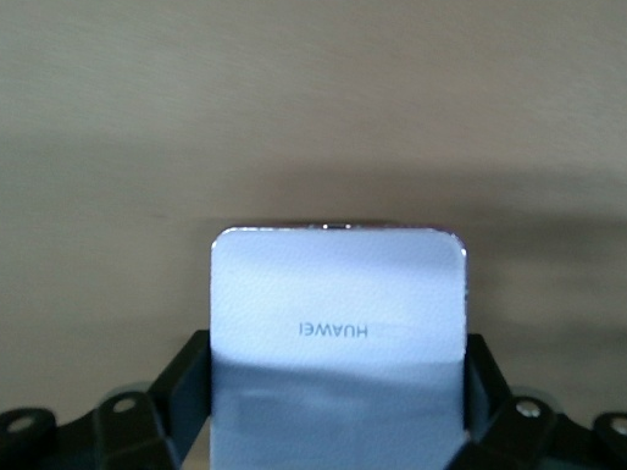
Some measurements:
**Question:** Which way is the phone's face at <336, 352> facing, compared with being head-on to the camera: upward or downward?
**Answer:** Downward.

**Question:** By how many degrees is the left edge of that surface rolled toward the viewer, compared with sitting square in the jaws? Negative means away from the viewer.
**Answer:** -3

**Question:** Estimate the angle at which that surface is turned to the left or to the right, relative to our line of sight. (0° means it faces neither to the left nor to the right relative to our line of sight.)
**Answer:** 7 deg to the left.

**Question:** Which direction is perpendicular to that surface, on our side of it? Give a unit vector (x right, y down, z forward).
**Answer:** x=-0.17, y=0.08, z=-0.98

